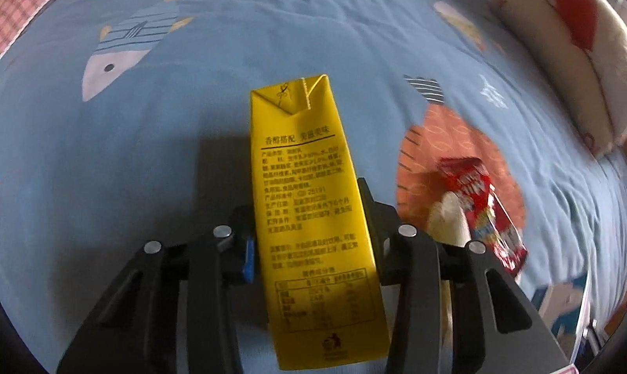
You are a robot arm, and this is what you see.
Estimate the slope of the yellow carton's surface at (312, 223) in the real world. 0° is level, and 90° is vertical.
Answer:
14 deg.
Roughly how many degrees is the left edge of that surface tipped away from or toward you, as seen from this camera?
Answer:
Away by 4 deg.
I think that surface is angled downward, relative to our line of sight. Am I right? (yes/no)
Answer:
No.
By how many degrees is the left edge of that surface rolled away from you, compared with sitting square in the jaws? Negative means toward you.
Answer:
4
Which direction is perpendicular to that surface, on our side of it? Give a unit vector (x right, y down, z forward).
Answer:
x=-0.06, y=-0.30, z=-0.95
